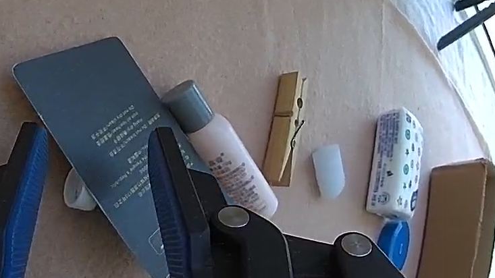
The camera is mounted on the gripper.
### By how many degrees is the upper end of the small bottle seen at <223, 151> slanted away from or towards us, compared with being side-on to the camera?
25 degrees towards us.

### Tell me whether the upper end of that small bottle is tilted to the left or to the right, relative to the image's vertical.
To the left.

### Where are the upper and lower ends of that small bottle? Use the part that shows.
<173, 86> and <271, 217>

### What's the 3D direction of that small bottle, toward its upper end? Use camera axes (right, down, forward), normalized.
x=-0.54, y=-0.73, z=-0.41

